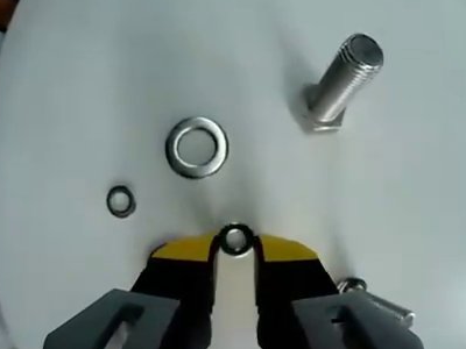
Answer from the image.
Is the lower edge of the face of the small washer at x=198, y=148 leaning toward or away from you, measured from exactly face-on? Toward
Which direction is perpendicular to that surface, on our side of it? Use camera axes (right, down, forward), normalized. [0.02, -0.17, -0.99]
